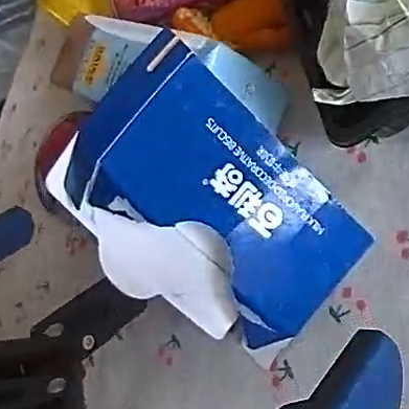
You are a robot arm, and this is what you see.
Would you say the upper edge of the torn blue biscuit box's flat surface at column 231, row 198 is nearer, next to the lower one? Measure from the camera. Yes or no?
Yes
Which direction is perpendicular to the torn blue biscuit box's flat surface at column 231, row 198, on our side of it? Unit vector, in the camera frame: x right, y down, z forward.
[-0.01, 0.17, -0.98]
